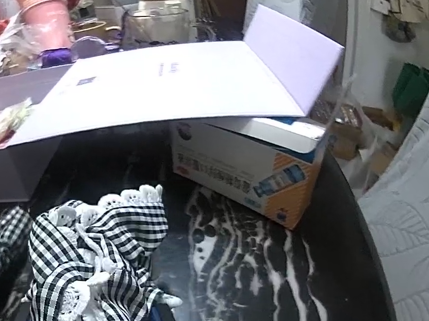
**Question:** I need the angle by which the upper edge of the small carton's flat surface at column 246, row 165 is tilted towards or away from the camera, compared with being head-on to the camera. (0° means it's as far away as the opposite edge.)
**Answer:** towards by 30°

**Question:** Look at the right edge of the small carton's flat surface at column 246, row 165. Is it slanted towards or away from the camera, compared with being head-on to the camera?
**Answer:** towards

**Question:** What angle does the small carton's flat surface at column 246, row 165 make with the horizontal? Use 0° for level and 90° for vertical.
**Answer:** 88°

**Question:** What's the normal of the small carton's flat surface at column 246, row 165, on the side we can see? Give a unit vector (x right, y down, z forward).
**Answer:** x=-0.53, y=0.44, z=-0.73

